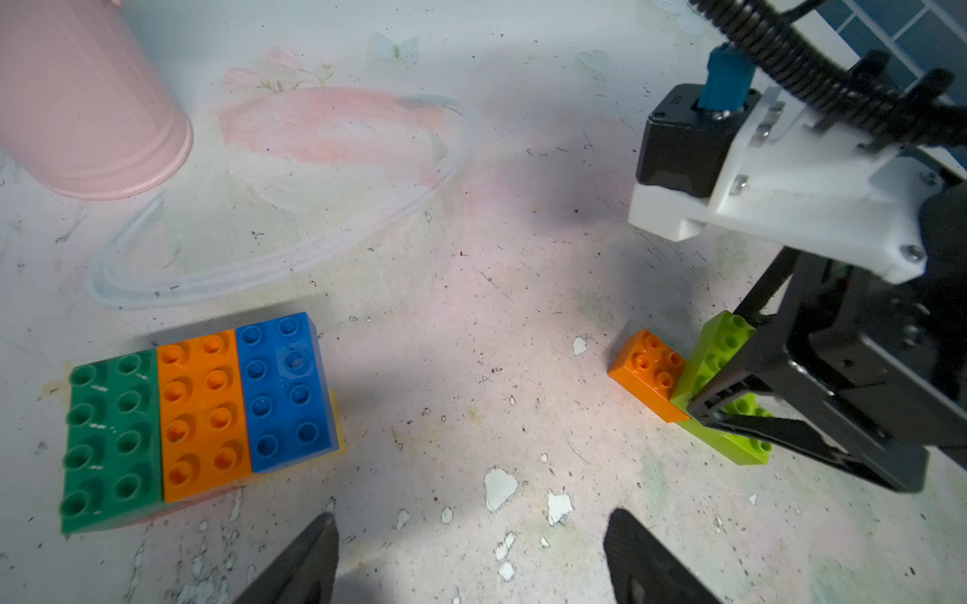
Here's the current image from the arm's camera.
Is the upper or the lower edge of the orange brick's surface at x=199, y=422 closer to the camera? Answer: lower
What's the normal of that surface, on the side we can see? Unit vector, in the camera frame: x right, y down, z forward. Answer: x=0.19, y=-0.43, z=-0.89
